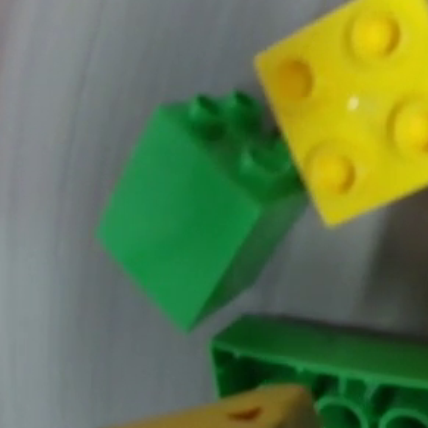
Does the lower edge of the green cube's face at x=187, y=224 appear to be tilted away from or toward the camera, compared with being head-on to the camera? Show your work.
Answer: Normal (right, down, forward): x=-0.53, y=0.25, z=-0.81
Result: Away from the camera
